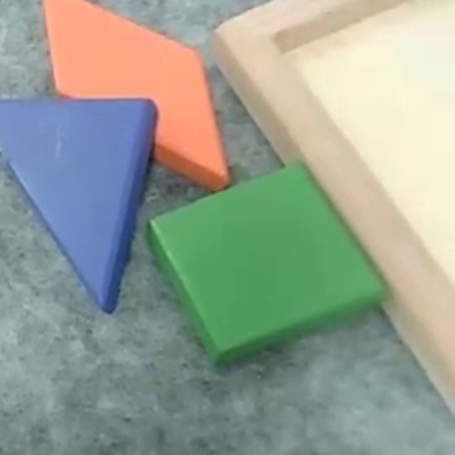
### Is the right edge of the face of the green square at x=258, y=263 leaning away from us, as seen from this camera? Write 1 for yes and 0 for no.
1

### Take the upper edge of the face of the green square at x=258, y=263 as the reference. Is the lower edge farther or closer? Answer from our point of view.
Closer.

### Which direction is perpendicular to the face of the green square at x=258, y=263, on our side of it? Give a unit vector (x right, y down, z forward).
(0.16, -0.50, -0.85)

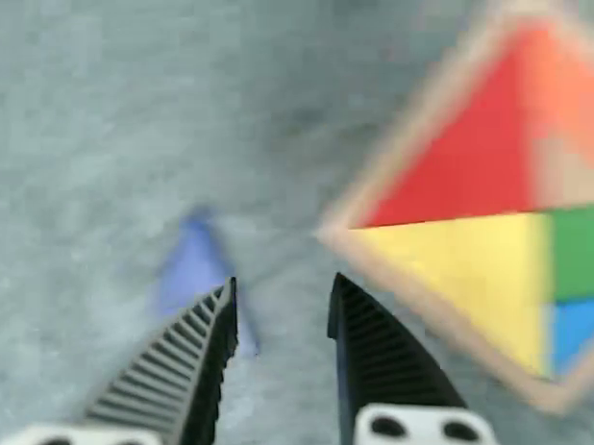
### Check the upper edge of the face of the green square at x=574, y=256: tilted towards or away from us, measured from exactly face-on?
Towards.

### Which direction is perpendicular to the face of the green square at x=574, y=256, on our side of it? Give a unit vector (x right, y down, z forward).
(0.00, 0.15, -0.99)

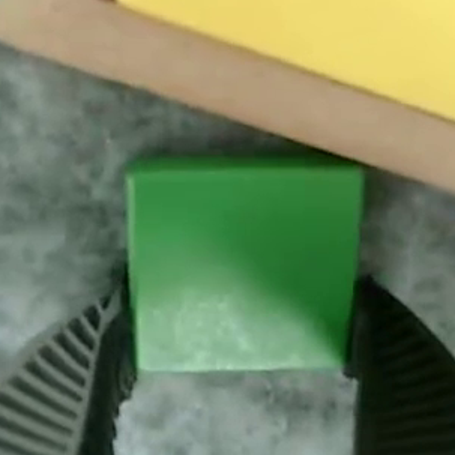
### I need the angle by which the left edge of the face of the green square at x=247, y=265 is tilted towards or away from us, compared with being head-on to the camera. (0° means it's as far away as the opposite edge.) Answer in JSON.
{"direction": "towards", "degrees": 4}

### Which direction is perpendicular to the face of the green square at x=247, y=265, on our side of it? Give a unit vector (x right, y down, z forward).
(0.04, 0.42, -0.91)

